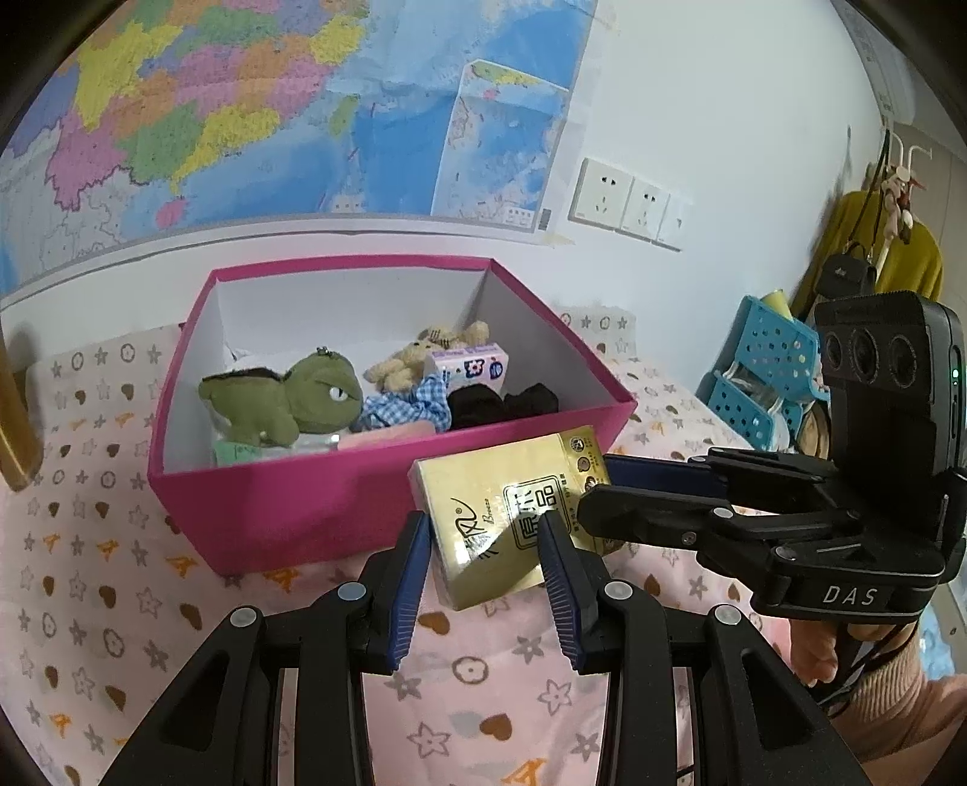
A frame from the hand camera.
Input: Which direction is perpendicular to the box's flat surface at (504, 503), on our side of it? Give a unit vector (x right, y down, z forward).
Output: (0.30, -0.34, -0.89)
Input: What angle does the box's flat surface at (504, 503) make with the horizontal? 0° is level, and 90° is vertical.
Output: 32°
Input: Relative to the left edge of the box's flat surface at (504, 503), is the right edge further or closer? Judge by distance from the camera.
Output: further
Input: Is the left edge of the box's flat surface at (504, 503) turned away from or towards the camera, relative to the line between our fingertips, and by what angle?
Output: towards the camera by 17°
